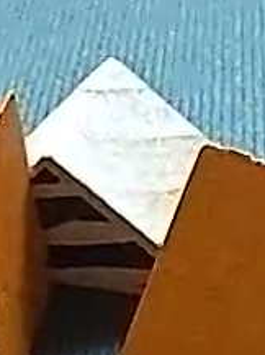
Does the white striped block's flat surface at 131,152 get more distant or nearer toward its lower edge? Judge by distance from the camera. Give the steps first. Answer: Normal (right, down, forward): (0.57, -0.48, -0.67)
Result: Nearer
